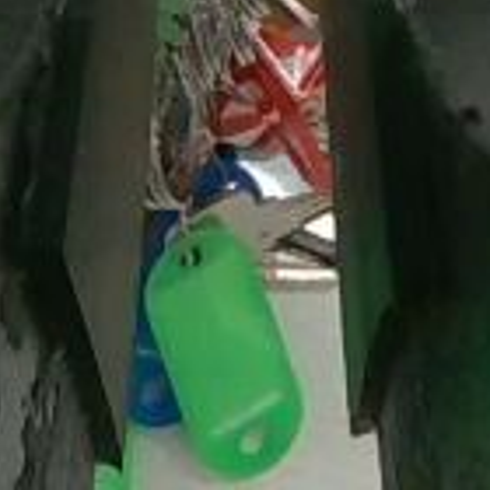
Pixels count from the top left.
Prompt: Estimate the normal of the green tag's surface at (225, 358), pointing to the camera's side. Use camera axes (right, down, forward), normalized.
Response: x=0.22, y=0.10, z=-0.97

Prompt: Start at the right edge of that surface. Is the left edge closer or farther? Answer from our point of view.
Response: Closer.

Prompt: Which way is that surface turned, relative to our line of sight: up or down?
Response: Down.

